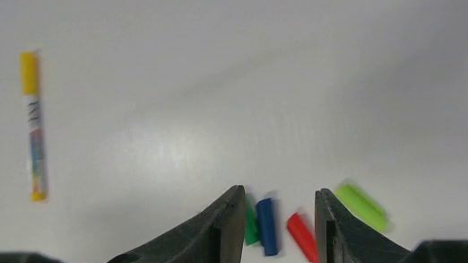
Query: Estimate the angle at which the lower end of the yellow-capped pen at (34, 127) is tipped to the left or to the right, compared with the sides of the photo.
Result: Right by 4 deg.
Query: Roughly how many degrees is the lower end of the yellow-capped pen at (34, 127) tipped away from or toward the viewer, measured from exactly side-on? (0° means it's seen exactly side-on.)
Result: Toward by 16 deg.
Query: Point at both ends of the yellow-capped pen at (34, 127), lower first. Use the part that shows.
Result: (39, 200) and (28, 52)
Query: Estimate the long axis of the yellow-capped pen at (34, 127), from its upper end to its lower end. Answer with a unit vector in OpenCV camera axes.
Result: [0.15, 0.96, -0.22]
